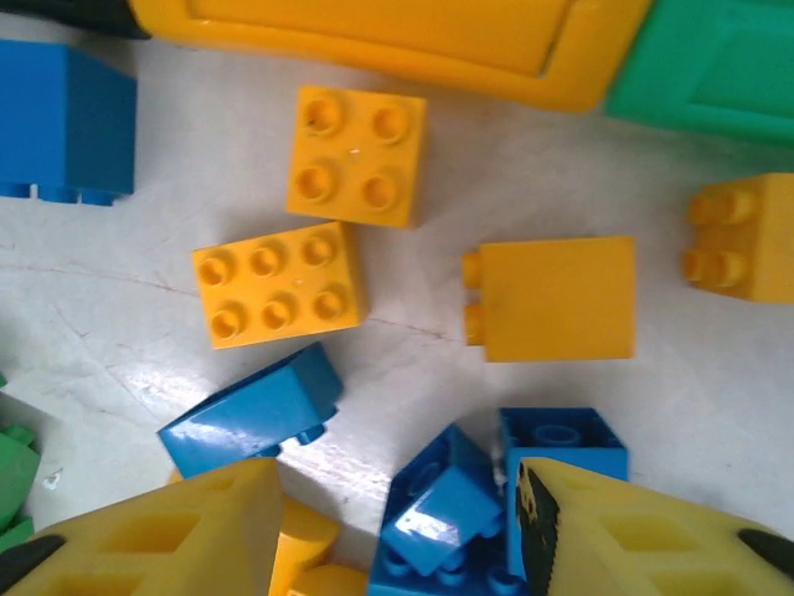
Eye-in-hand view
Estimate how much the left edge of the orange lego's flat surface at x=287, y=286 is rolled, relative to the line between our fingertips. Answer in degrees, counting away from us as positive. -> 6
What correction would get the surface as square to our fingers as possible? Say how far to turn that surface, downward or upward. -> turn it 18° downward
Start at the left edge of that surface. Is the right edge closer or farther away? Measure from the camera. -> closer
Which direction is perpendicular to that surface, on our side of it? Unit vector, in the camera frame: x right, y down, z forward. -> [-0.09, 0.13, -0.99]
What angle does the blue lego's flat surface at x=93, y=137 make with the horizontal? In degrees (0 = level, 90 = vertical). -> 90°
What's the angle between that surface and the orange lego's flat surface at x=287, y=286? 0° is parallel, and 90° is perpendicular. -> 90°
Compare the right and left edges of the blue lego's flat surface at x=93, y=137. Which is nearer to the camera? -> the left edge
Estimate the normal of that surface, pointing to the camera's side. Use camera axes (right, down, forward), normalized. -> [0.99, 0.13, -0.09]
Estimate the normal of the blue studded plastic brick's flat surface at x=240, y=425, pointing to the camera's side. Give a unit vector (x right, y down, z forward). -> [-0.10, 0.13, -0.99]
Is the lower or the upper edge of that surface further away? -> the lower edge
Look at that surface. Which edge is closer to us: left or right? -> the right edge
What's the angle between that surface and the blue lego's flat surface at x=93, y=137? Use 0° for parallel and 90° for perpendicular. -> 90°
